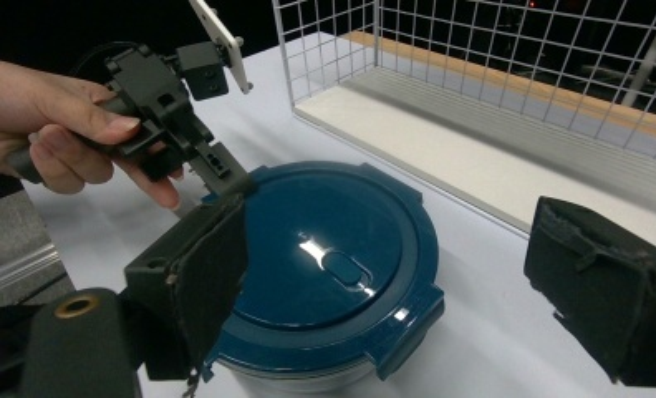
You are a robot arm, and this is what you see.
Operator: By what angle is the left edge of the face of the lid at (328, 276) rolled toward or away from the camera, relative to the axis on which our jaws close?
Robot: Away from the camera by 2°
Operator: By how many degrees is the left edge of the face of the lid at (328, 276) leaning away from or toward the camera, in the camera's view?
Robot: Away from the camera by 5°
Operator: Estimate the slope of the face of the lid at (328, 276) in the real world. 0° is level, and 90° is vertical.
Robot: 2°
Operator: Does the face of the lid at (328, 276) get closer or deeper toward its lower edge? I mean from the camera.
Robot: Closer
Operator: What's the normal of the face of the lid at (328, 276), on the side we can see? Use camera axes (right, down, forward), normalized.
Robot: [-0.07, -0.73, -0.68]
